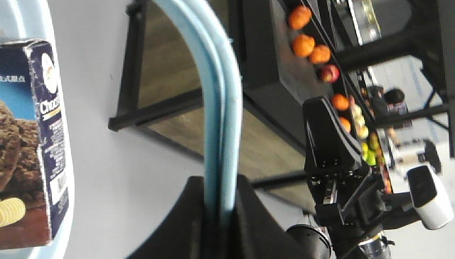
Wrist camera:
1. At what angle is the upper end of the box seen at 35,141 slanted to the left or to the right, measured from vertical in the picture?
left by 2 degrees
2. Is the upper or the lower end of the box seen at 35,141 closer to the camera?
upper
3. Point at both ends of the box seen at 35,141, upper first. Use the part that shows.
32,39 and 39,245
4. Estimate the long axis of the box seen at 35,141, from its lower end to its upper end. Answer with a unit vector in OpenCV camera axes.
[0.07, -0.97, -0.23]
